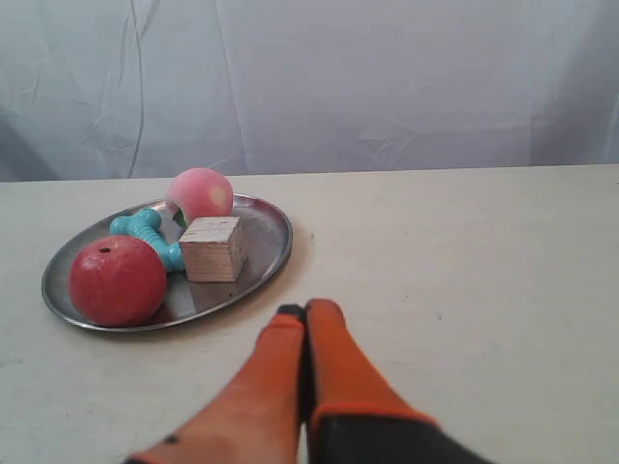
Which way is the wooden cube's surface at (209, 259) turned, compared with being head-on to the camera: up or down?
Down
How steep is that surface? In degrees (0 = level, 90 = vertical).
90 deg
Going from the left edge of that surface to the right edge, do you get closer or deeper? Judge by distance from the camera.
Closer
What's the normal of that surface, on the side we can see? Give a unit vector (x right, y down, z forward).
[-0.15, 0.52, -0.84]
